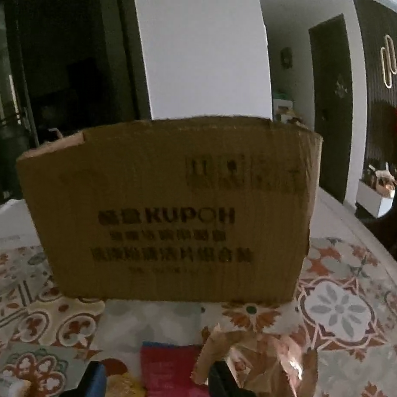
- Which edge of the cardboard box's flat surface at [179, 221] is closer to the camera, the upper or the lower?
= upper
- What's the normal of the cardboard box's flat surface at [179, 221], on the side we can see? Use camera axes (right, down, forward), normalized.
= (-0.04, 0.38, -0.93)
